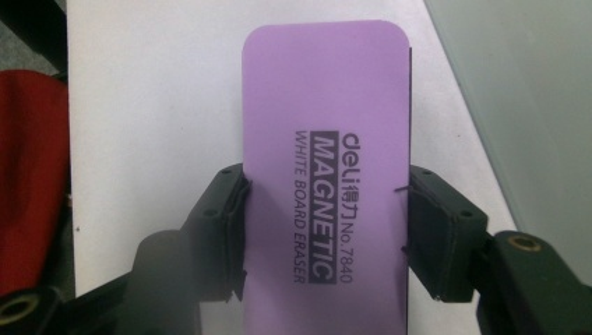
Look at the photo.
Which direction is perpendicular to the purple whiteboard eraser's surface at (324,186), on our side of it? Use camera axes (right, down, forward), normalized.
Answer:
(-0.12, -0.01, -0.99)
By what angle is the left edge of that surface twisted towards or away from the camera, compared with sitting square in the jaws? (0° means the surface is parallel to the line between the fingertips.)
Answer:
Away from the camera by 8°
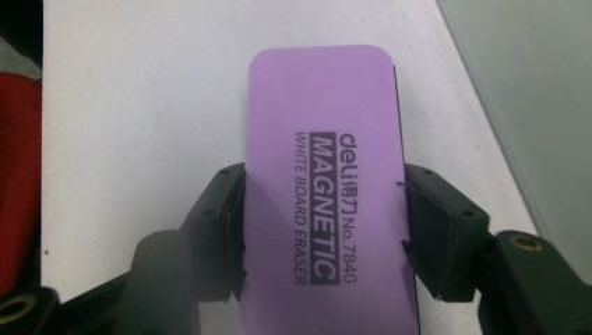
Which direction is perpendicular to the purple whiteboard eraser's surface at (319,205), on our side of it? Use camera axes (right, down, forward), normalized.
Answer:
(-0.07, -0.24, -0.97)
